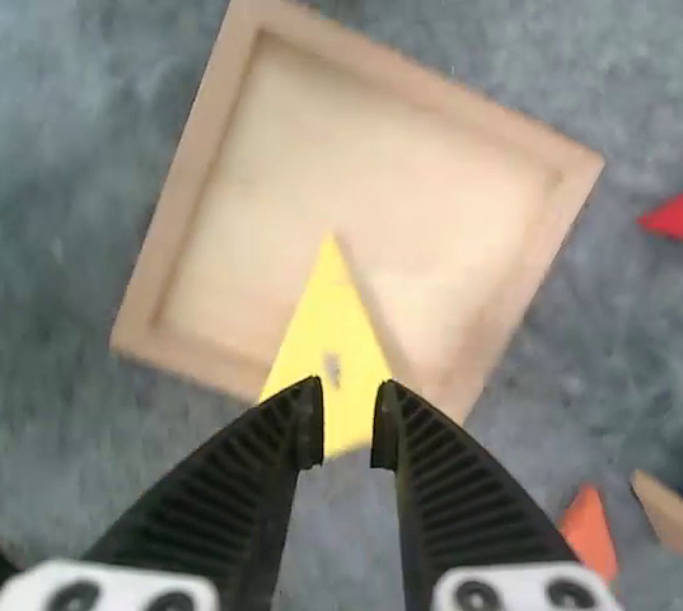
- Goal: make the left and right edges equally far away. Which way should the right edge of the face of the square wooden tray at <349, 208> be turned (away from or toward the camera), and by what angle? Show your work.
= Normal (right, down, forward): (0.01, 0.27, -0.96)
Result: turn it 2 deg toward the camera
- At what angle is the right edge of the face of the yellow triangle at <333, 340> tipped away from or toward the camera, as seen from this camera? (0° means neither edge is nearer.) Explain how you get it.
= Normal (right, down, forward): (-0.02, 0.19, -0.98)
Result: 2 deg toward
